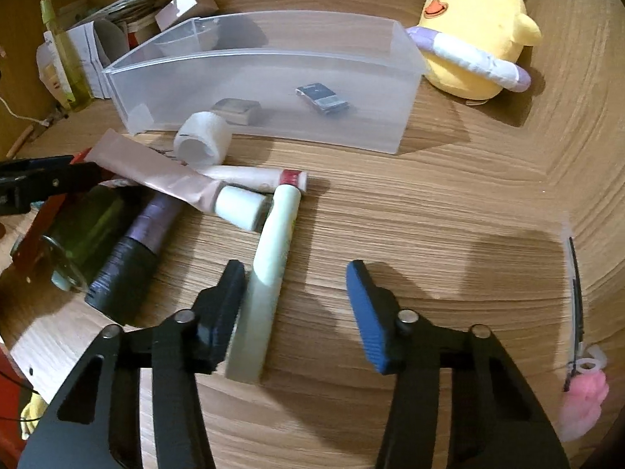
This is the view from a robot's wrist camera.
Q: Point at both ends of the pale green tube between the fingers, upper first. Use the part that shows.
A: x=289, y=185 and x=241, y=382
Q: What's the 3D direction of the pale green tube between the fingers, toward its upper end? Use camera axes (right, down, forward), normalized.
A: x=0.15, y=-0.88, z=0.45
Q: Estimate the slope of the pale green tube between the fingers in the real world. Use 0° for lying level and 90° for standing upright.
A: 4°.
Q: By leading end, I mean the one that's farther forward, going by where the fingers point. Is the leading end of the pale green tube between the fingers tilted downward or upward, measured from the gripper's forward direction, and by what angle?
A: Up by 42°.
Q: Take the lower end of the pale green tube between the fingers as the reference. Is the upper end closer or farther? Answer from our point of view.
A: Farther.
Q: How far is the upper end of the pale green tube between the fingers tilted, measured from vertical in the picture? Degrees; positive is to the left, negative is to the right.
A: -14
